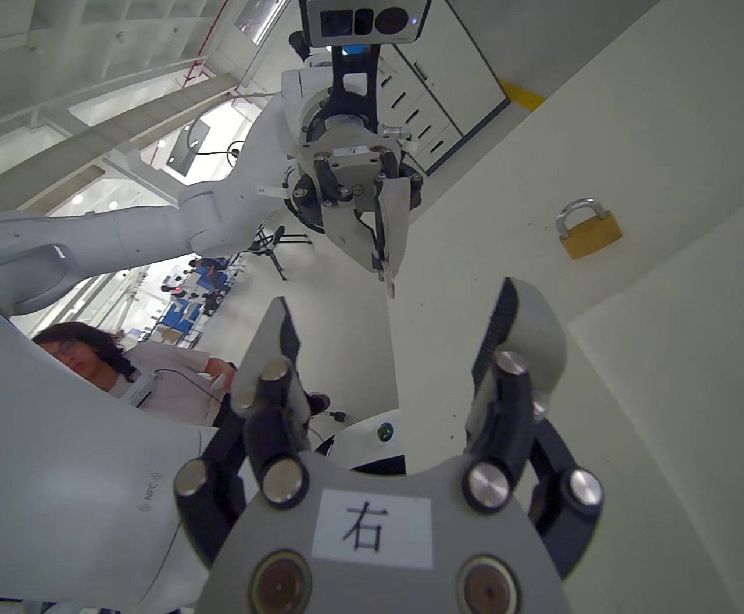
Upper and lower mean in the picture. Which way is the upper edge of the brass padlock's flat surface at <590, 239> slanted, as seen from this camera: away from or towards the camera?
towards
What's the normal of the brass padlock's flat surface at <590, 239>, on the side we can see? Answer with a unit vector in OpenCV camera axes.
[-0.20, 0.75, -0.63]
